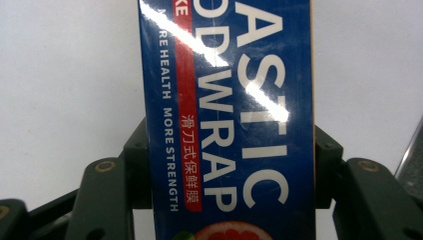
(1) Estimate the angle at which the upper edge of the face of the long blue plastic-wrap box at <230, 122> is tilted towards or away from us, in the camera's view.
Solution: Towards us by 8 degrees.
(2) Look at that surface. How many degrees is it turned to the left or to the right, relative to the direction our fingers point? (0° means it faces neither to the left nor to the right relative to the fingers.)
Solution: 0 degrees.
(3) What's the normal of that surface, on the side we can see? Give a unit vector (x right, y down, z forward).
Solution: x=0.00, y=0.13, z=-0.99
